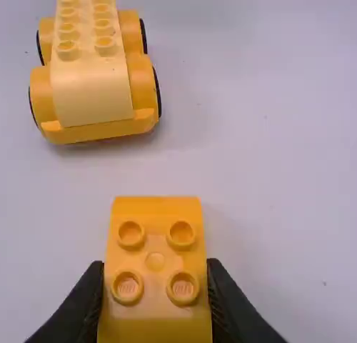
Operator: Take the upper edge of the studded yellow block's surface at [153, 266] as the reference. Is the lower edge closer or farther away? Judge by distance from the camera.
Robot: closer
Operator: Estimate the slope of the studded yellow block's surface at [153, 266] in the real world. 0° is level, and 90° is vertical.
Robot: 2 degrees
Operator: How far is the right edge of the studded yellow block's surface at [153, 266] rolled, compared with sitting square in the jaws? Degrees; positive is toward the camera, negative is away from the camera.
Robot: 0
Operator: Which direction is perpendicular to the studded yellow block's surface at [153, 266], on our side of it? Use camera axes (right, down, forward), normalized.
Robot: x=0.04, y=-0.56, z=-0.83
